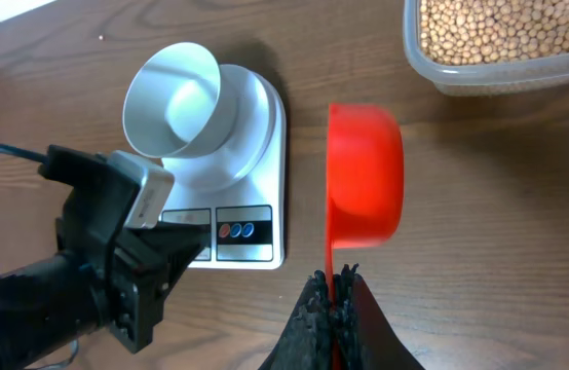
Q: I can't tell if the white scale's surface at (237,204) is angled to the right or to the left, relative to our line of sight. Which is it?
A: left
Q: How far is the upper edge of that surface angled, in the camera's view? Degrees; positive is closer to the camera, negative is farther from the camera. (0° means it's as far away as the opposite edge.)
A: -2
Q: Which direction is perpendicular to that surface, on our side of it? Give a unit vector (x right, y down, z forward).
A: (-0.46, -0.07, -0.89)
